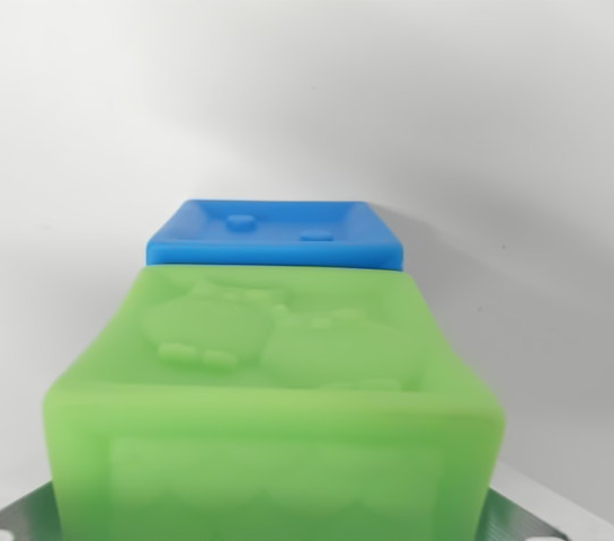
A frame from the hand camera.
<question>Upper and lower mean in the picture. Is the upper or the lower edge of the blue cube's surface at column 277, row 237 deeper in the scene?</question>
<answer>the upper edge</answer>
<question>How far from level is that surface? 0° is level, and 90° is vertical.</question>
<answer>90 deg</answer>
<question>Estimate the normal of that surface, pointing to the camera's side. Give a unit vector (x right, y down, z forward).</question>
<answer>(0.02, -0.96, -0.27)</answer>
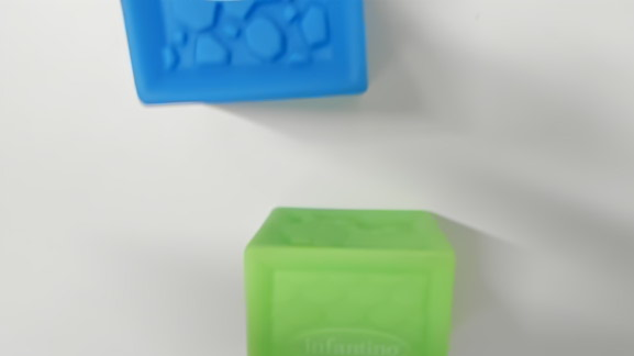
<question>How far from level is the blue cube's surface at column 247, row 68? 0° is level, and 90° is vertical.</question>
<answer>0 deg</answer>
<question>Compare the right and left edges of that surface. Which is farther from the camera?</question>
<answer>the left edge</answer>
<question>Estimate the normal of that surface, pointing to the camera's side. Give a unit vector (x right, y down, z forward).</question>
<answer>(-0.08, 0.13, -0.99)</answer>
